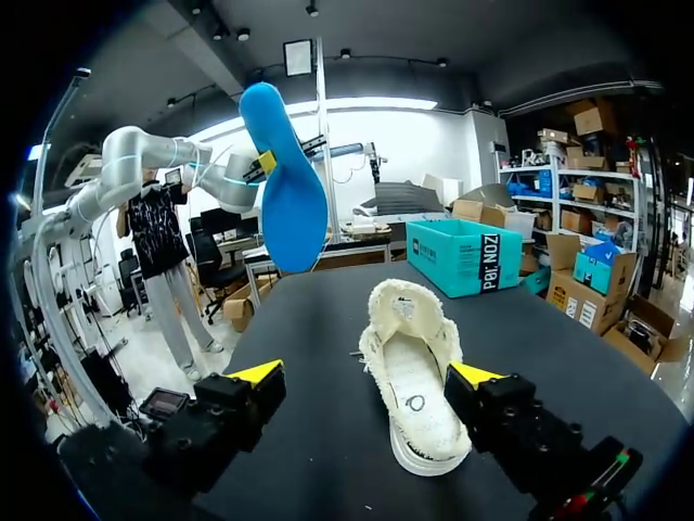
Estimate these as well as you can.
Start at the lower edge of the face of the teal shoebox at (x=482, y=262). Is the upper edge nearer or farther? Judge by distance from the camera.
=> Nearer
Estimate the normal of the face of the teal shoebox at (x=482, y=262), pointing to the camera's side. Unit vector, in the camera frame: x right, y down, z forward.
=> x=0.04, y=0.26, z=-0.96
